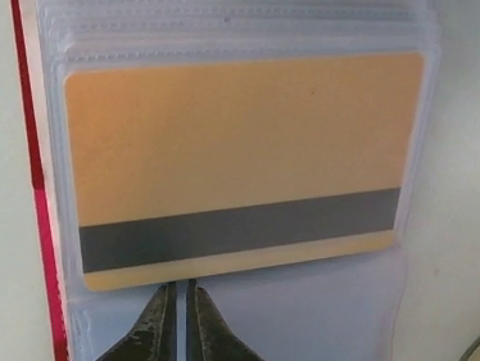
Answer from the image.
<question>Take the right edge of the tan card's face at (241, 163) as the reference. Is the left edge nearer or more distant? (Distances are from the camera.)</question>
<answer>Nearer.</answer>
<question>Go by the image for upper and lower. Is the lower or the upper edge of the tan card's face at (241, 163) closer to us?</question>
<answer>Upper.</answer>
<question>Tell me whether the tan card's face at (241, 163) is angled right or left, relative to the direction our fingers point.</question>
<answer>Right.</answer>
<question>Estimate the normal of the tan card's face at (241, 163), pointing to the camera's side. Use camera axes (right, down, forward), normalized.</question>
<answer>[0.33, 0.36, -0.87]</answer>
